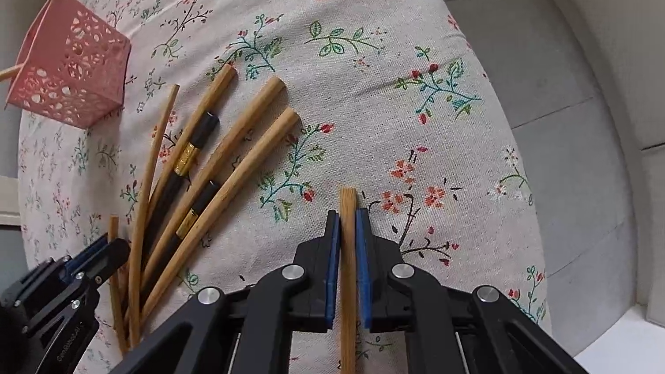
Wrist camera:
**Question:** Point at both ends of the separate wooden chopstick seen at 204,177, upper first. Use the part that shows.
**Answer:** 281,80 and 141,280

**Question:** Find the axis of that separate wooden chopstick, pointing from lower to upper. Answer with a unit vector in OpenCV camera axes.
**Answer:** [0.64, -0.77, -0.06]

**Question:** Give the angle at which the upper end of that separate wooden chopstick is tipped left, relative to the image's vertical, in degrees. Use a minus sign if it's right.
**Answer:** -35

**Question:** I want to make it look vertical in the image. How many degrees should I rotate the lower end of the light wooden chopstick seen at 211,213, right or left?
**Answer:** turn it right by 36°

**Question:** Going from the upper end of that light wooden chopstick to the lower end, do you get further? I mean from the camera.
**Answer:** yes

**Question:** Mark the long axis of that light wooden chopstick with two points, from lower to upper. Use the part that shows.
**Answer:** 141,319 and 294,111

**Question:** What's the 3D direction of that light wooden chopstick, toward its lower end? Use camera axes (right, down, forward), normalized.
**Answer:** [-0.65, 0.75, 0.08]

